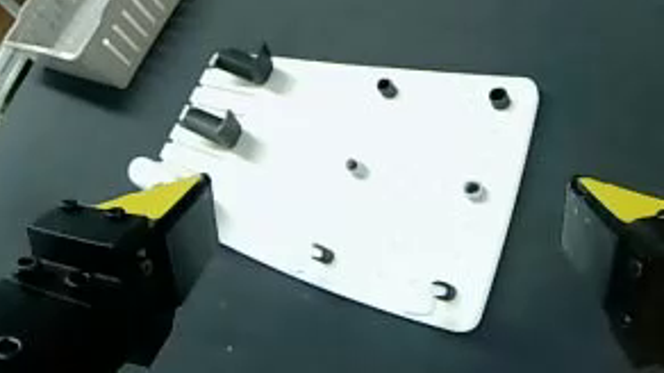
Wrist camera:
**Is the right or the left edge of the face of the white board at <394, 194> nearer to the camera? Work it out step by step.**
Normal (right, down, forward): (-0.49, -0.34, -0.81)
Result: Right

